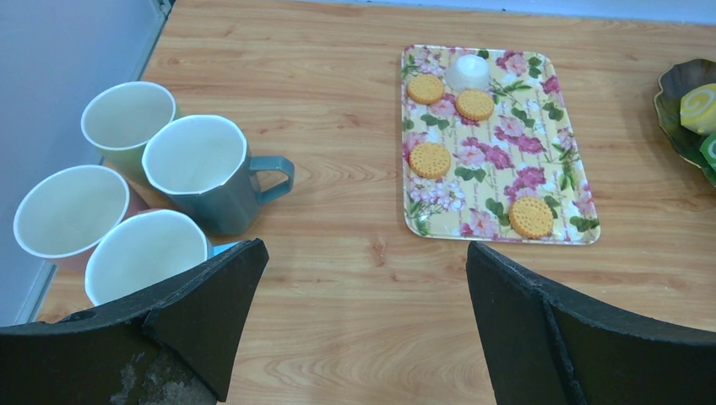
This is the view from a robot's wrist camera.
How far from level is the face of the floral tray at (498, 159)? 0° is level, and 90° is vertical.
0°
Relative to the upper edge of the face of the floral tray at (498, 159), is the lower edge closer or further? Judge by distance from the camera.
closer
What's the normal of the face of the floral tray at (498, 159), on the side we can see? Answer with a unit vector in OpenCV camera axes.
x=0.03, y=-0.47, z=-0.88
